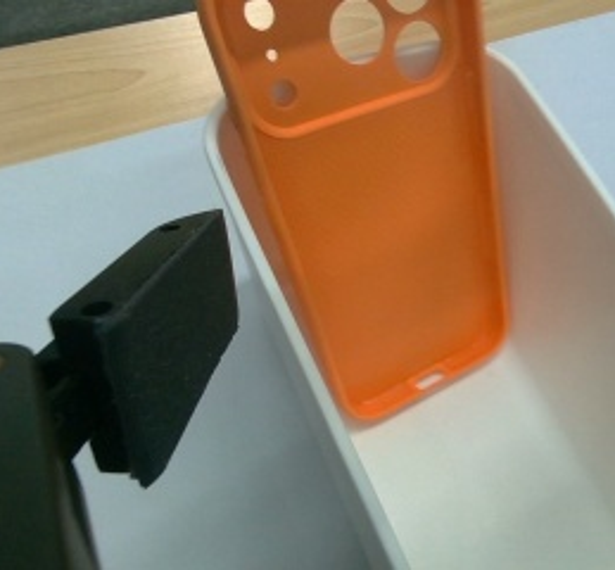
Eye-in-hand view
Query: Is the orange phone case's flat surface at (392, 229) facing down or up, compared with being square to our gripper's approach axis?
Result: down
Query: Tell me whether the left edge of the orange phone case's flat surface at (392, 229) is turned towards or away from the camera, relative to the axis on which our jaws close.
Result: towards
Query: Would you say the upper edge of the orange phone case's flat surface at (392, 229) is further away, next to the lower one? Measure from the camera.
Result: no
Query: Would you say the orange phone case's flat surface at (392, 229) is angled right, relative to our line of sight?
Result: yes
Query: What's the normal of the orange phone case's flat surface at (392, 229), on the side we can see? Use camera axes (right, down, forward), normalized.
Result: (0.28, 0.40, -0.87)
